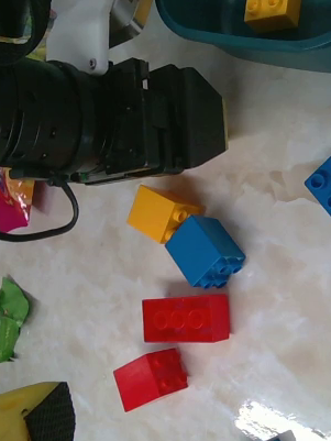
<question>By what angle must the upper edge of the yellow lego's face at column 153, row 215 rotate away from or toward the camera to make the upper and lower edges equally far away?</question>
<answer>Turn it toward the camera by 7°.</answer>
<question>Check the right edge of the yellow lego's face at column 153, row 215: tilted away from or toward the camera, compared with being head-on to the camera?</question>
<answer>Toward the camera.</answer>
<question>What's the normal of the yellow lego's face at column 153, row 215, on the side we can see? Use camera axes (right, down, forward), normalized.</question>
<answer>(-0.65, -0.08, -0.75)</answer>
